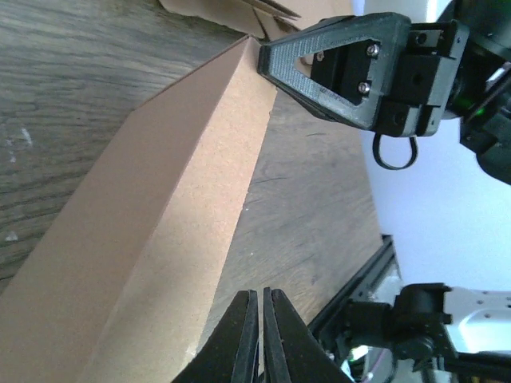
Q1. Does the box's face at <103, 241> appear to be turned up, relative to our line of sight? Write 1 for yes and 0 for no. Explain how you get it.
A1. Normal (right, down, forward): x=-0.59, y=-0.57, z=-0.57
Result: 1

